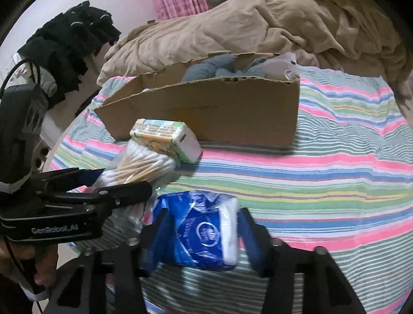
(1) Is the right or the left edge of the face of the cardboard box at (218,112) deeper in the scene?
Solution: the left edge
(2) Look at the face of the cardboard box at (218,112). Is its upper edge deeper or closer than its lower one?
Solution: closer
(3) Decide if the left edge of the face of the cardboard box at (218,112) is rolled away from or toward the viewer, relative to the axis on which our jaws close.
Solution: away from the viewer
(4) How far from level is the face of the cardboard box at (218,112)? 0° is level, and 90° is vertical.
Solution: 87 degrees
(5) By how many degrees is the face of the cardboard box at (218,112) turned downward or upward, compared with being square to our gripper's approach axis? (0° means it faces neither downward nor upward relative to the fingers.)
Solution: downward by 42 degrees
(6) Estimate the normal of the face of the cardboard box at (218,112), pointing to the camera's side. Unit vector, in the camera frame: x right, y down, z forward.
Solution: [-0.30, 0.76, -0.58]
